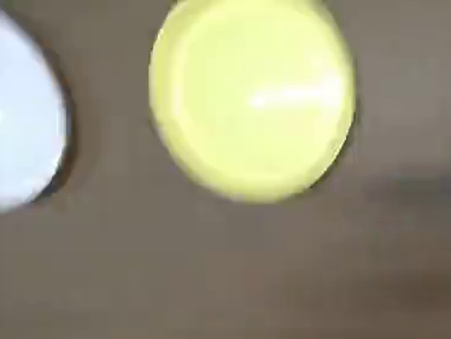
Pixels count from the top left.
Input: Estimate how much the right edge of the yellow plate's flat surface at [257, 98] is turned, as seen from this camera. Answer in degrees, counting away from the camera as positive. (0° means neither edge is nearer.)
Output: -19
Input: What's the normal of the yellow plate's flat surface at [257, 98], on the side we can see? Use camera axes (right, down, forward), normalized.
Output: [-0.39, 0.07, -0.92]
